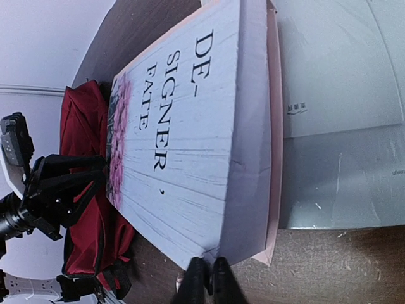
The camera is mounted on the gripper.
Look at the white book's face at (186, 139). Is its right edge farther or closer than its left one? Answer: closer
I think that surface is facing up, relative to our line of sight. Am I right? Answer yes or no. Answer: yes
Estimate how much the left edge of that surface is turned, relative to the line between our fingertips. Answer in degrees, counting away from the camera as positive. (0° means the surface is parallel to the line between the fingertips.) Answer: 49
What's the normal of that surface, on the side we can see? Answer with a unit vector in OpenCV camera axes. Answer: x=-0.77, y=-0.07, z=-0.63
